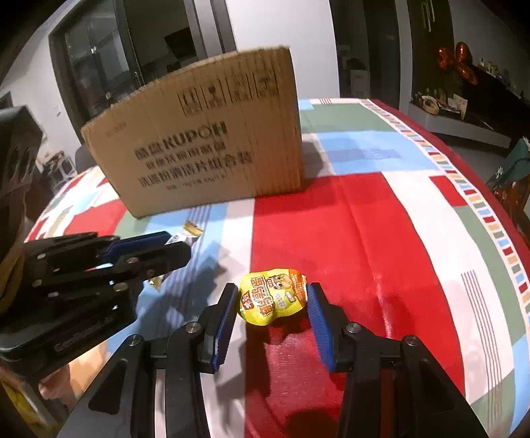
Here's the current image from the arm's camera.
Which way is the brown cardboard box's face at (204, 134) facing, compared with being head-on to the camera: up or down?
Down
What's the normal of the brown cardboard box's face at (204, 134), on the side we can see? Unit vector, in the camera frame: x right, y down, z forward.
[-0.01, 0.73, -0.68]
